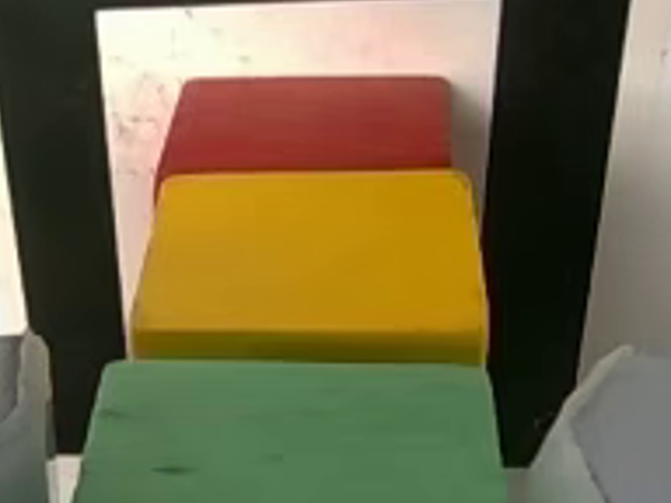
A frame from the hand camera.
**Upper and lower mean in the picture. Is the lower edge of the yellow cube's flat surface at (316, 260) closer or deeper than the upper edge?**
closer

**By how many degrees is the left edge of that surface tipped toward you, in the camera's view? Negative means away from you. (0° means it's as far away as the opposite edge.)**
-1

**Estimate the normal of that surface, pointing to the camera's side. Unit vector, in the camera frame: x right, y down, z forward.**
[-0.01, -0.86, -0.51]

